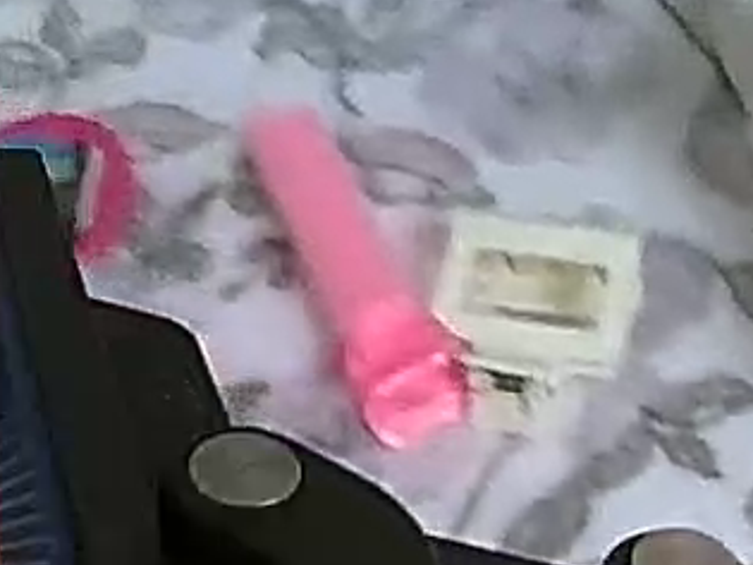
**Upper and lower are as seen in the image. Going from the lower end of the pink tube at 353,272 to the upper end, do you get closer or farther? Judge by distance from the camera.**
Farther

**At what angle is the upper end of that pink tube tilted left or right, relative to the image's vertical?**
Left by 26 deg

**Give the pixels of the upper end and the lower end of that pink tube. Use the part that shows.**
267,103 and 434,441

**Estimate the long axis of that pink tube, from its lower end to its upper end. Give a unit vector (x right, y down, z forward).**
[-0.37, -0.70, 0.60]

